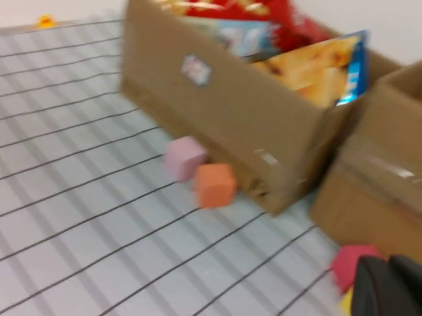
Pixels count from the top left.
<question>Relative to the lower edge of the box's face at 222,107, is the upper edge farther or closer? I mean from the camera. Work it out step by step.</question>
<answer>Normal (right, down, forward): [-0.68, 0.34, -0.65]
Result: Closer.</answer>
